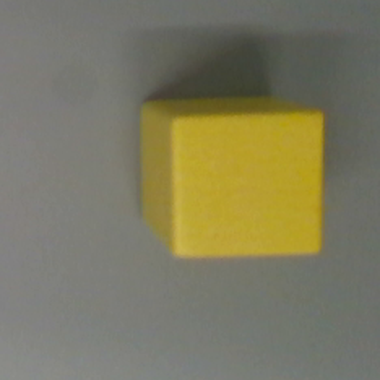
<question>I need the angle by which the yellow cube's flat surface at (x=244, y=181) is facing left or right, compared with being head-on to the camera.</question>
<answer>18° right</answer>
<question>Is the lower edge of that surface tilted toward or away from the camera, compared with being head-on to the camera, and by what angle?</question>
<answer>10° away</answer>
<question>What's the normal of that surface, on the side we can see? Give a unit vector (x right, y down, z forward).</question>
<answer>(0.25, 0.18, -0.95)</answer>
